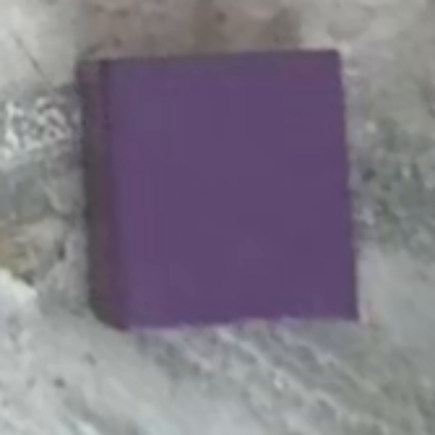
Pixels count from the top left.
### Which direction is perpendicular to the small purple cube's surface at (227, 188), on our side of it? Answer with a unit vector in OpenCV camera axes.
(0.26, 0.06, -0.96)

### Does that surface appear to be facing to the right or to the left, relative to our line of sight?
right

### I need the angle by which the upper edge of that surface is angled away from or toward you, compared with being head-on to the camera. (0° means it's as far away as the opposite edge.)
toward by 3 deg

